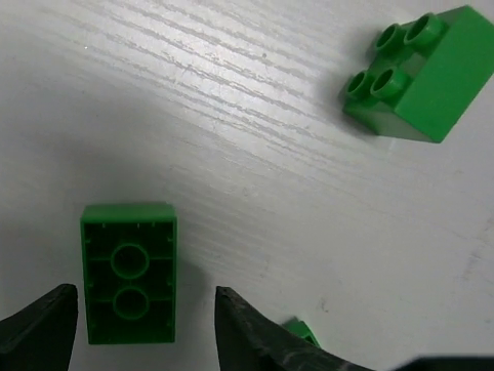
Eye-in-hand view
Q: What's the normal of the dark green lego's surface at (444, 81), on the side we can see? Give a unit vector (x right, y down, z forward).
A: x=0.23, y=0.17, z=-0.96
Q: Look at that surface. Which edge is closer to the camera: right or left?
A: left
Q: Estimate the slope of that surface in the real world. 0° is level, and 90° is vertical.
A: 2 degrees
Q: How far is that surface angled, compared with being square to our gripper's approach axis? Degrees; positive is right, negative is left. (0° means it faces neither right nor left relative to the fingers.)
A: 2
